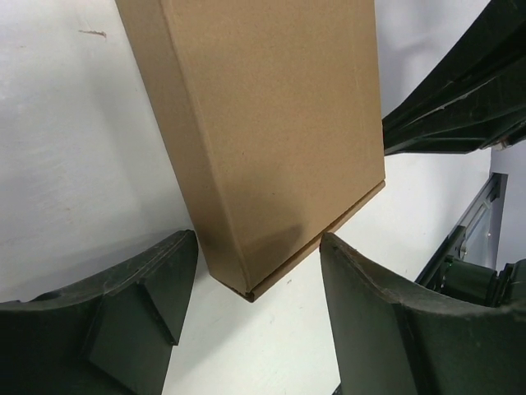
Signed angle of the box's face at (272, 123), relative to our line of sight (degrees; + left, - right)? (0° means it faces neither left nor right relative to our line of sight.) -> -46
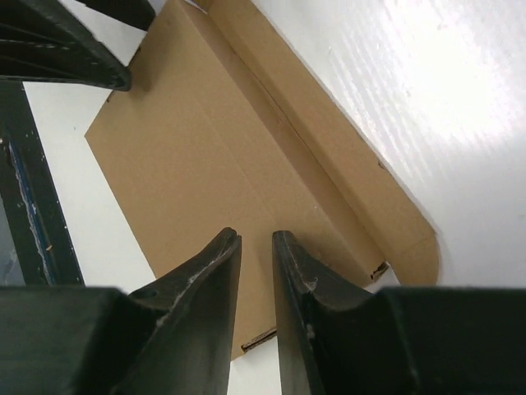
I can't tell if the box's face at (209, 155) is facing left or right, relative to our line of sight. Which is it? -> left
